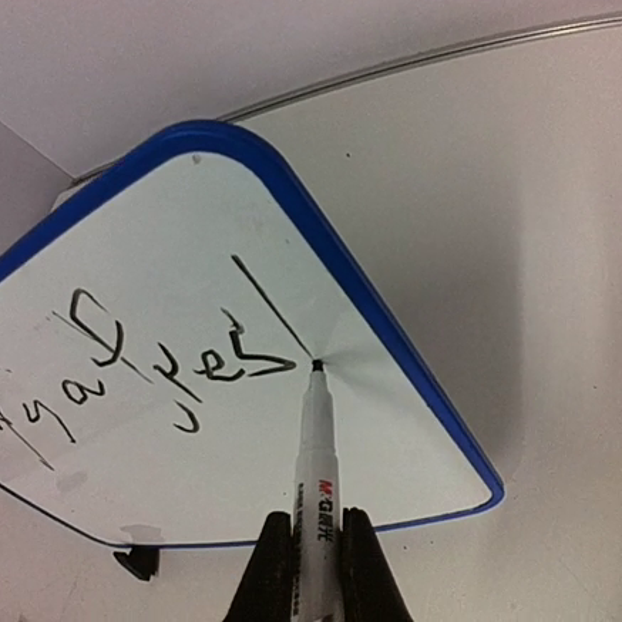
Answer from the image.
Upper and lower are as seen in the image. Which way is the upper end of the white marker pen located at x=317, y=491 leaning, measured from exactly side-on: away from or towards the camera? away
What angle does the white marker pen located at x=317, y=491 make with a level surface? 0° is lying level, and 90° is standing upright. 30°
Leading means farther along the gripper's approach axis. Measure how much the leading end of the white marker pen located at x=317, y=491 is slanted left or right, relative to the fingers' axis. 0°
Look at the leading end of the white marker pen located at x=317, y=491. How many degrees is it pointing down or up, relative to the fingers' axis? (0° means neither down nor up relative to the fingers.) down by 5°
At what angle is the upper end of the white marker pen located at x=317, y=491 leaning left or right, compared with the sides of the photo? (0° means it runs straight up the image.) 0°
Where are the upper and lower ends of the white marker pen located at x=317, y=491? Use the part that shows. x=317, y=360 and x=318, y=621
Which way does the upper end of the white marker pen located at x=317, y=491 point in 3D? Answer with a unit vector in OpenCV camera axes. (0.01, -0.41, 0.91)
